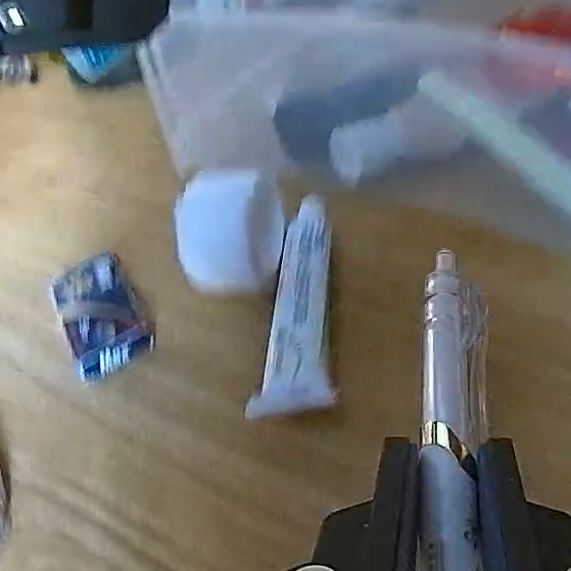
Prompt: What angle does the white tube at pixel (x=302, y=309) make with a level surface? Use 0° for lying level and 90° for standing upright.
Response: 6 deg.

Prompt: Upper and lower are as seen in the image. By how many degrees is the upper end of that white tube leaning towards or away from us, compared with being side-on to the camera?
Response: Away by 38 deg.

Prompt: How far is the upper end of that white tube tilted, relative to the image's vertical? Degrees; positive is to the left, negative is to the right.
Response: -5

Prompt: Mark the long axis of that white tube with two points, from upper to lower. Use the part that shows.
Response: (x=313, y=195) and (x=294, y=423)

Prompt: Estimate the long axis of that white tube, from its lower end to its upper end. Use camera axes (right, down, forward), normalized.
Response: x=0.09, y=-0.77, z=0.63

